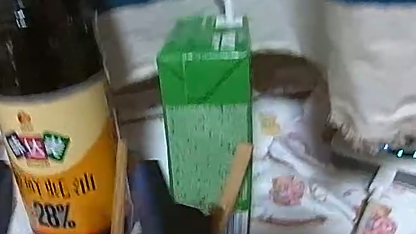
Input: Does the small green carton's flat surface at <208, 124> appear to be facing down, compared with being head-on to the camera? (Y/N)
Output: Y
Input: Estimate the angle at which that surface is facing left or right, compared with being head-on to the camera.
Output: Left by 4°.
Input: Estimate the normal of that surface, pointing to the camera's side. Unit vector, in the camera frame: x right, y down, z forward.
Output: x=-0.07, y=0.44, z=-0.89
